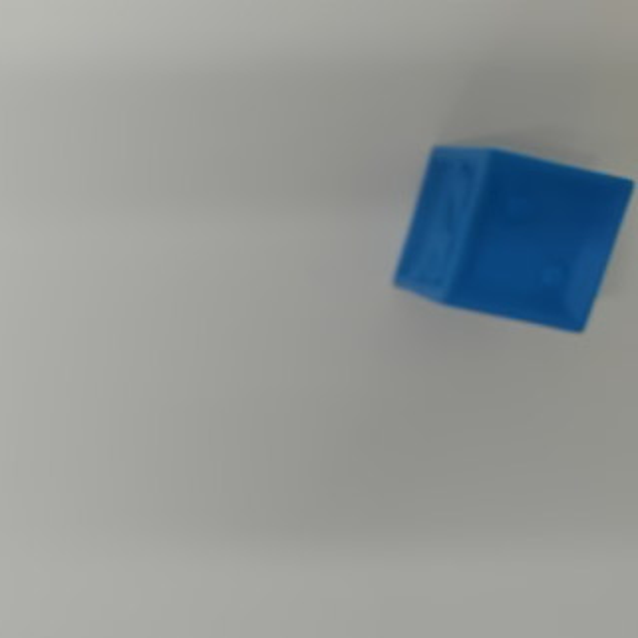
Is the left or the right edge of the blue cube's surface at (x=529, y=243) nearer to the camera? The left edge
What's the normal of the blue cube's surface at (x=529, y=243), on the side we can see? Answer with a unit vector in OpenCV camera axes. x=0.27, y=0.14, z=-0.95
